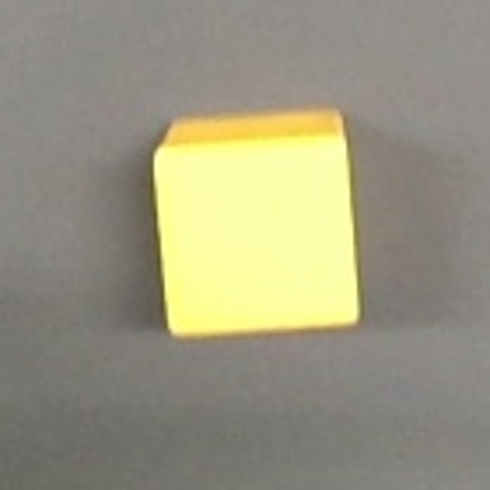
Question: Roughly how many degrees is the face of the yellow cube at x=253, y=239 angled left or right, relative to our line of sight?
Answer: right by 1°

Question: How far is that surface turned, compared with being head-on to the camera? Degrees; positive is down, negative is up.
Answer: 11

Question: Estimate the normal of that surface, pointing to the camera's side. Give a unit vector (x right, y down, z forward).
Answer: (0.01, 0.20, -0.98)

